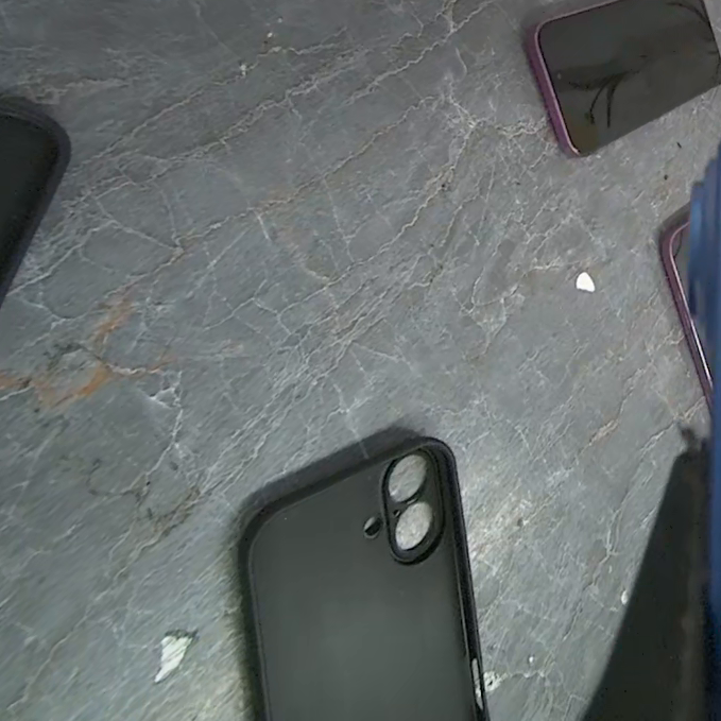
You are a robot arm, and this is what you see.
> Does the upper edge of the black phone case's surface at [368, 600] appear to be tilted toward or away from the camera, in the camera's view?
toward the camera
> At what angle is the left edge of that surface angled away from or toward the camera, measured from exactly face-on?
30° toward the camera
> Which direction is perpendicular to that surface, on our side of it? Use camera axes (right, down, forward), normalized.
[0.44, 0.09, -0.89]
